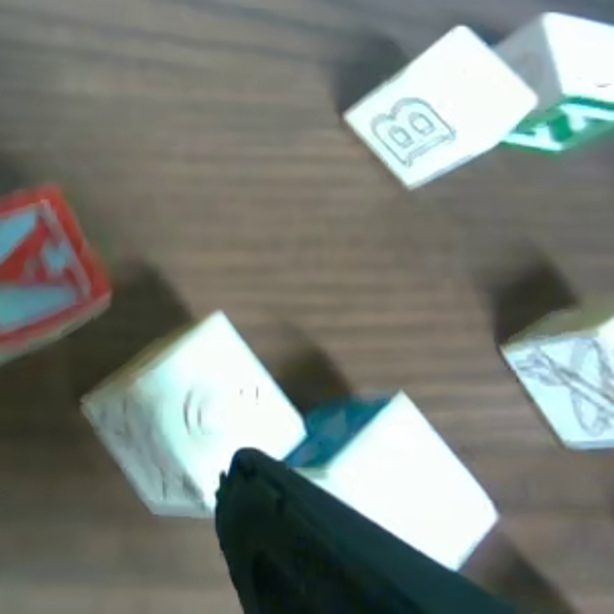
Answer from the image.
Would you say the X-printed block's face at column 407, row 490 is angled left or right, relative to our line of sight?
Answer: Right.
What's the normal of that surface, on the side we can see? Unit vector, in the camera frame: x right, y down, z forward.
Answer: [0.57, -0.25, -0.78]
